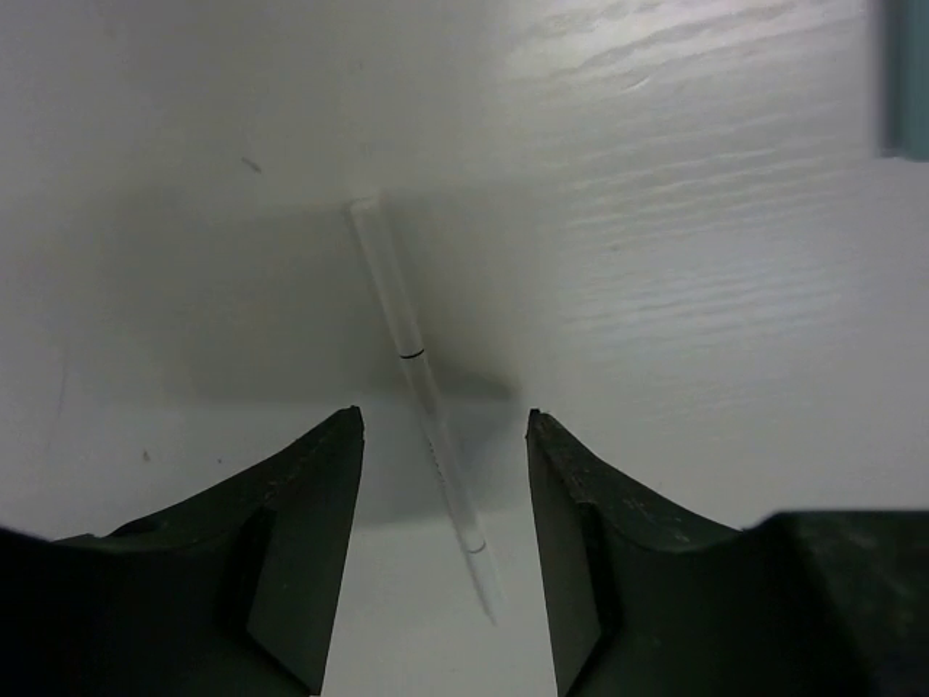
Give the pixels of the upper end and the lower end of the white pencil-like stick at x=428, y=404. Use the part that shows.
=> x=364, y=198 and x=497, y=621
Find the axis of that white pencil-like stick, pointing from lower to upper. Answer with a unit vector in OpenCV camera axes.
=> x=-0.23, y=-0.86, z=-0.46
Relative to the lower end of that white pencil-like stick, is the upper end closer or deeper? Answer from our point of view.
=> closer
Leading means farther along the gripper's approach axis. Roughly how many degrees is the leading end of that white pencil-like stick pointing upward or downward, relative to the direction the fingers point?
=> 69 degrees up
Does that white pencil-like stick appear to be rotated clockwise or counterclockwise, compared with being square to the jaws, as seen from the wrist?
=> CCW
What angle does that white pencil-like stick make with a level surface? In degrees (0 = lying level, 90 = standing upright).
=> 0 degrees
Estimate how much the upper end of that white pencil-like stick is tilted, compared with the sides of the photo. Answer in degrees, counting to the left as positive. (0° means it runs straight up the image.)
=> 17
